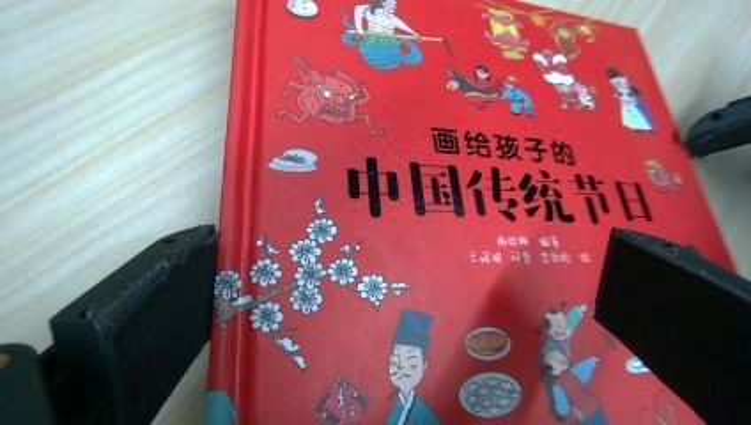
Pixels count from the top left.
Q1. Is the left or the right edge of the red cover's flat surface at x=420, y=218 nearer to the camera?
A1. Left

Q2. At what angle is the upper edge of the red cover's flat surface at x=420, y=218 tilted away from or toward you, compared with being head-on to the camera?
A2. 21 degrees away

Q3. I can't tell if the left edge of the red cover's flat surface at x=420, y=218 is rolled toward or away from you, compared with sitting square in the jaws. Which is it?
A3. Toward

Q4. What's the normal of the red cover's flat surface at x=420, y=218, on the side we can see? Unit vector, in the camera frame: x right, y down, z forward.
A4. (0.23, -0.36, -0.90)

